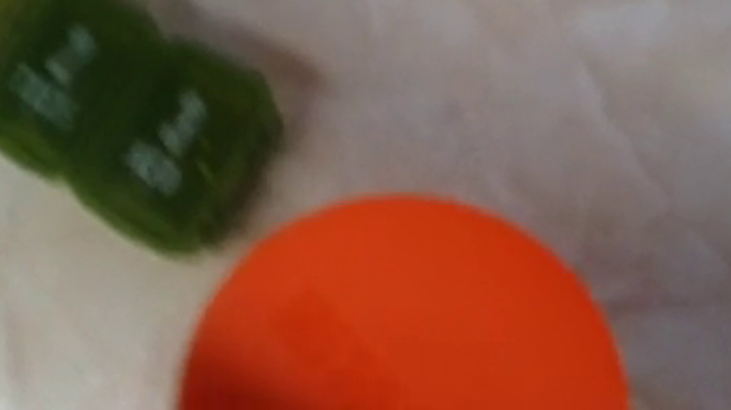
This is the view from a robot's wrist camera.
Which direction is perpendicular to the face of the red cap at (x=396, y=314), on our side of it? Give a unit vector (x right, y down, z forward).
[-0.12, -0.20, -0.97]
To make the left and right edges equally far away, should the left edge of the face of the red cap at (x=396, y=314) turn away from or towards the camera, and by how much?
Turn it towards the camera by 5°.
